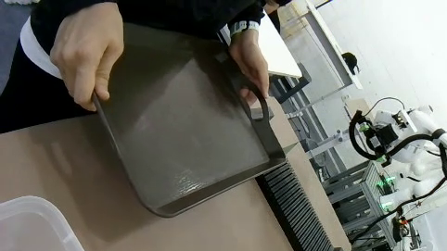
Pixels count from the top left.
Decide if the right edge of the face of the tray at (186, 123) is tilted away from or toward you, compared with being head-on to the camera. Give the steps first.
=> Normal (right, down, forward): [0.74, -0.44, -0.51]
Result: away from me
